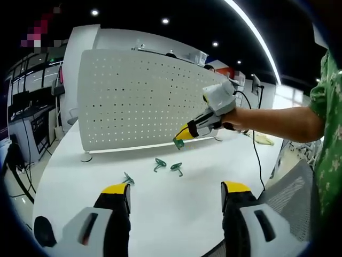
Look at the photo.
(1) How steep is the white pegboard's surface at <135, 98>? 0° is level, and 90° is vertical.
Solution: 90°.
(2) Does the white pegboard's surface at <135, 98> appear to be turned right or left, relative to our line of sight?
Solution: Right.
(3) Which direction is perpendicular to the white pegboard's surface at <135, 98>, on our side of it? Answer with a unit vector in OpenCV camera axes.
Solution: (0.48, 0.35, -0.81)
